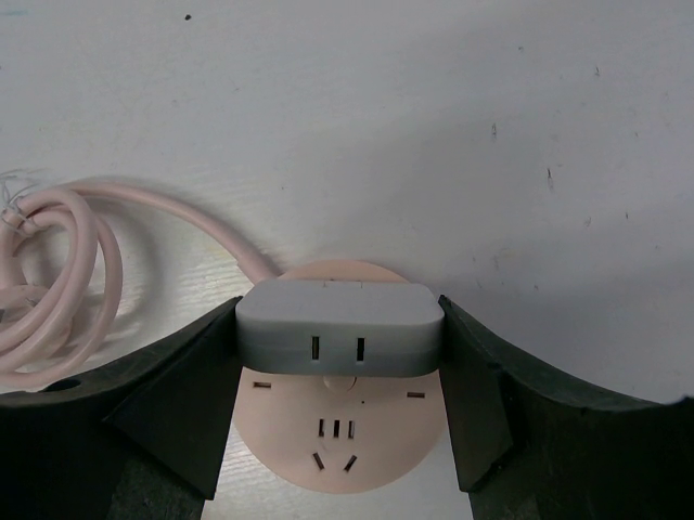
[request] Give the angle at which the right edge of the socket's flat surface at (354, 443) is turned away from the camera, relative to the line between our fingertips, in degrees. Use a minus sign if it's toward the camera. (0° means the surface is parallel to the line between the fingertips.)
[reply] -1
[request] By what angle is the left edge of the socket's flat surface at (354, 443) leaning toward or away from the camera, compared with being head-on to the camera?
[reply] 2 deg away
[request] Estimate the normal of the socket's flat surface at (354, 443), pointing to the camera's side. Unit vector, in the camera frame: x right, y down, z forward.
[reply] (-0.04, -0.03, -1.00)
